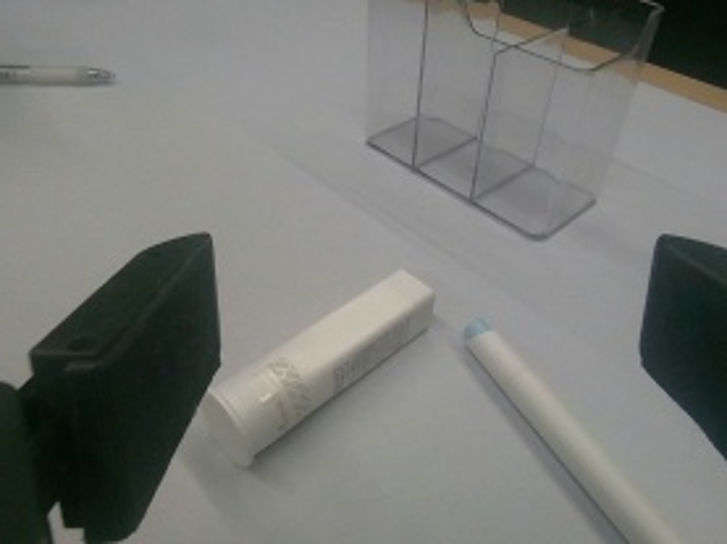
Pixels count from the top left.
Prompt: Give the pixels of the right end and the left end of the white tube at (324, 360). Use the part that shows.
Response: (428, 285) and (211, 440)

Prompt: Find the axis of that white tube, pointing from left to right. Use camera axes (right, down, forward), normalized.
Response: (0.69, -0.42, 0.59)

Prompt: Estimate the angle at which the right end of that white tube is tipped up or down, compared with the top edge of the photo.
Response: up by 35 deg

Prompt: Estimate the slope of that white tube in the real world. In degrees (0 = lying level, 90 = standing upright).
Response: 3 deg

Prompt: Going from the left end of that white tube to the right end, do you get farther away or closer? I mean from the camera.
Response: farther away

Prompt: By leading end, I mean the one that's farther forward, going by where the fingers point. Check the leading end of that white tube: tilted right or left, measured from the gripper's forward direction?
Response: right

